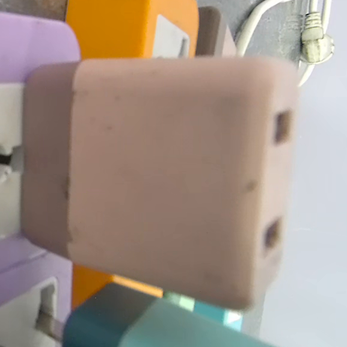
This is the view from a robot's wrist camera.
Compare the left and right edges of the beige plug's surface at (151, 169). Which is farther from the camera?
left
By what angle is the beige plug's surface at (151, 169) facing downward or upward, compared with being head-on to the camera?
7° down
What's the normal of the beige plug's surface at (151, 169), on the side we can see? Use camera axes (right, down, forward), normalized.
x=-0.25, y=0.13, z=-0.96
